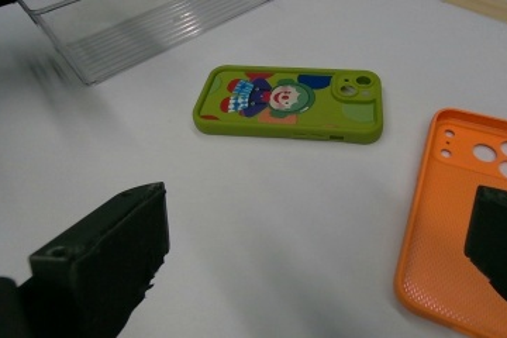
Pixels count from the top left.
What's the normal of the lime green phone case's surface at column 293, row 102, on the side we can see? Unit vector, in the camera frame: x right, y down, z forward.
(-0.15, -0.59, -0.80)

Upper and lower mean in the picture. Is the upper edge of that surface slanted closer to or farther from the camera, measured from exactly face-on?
farther from the camera

